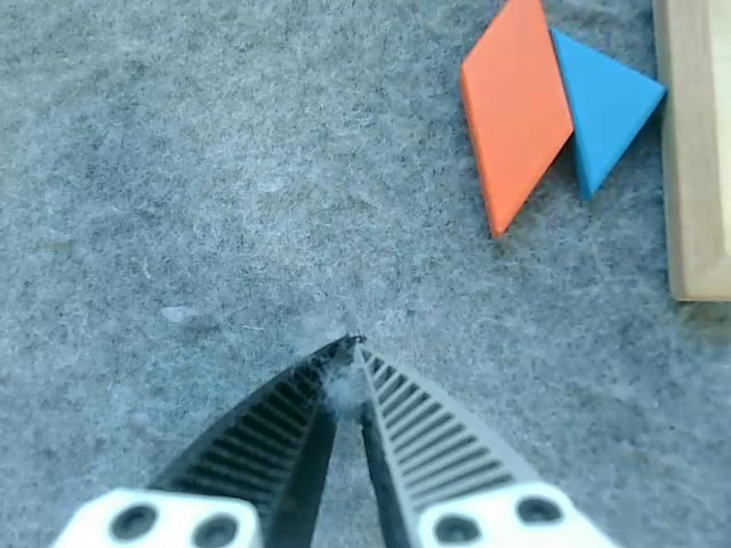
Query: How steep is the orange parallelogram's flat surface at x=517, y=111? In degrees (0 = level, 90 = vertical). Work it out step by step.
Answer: Normal (right, down, forward): [-0.16, -0.17, -0.97]
Up: [-0.17, -0.16, -0.97]
Result: 1°
